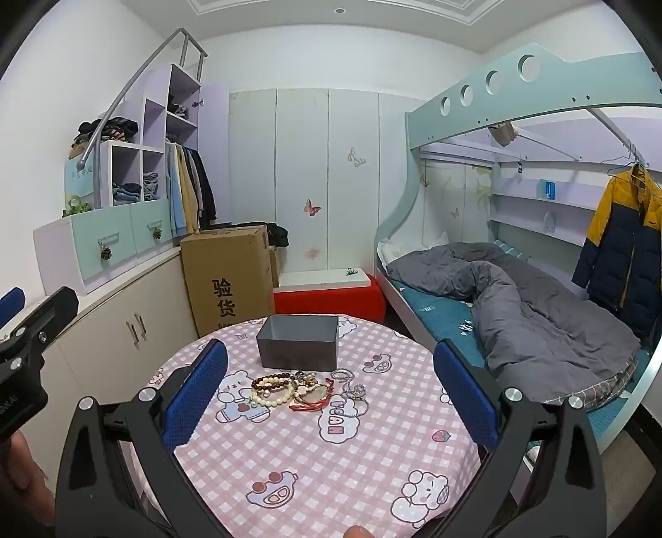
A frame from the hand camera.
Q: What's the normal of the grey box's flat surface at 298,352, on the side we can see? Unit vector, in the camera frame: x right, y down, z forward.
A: [-0.07, 0.30, -0.95]
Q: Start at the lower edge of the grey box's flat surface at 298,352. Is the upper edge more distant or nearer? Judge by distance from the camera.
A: nearer
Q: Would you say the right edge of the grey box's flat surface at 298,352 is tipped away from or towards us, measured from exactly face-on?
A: towards
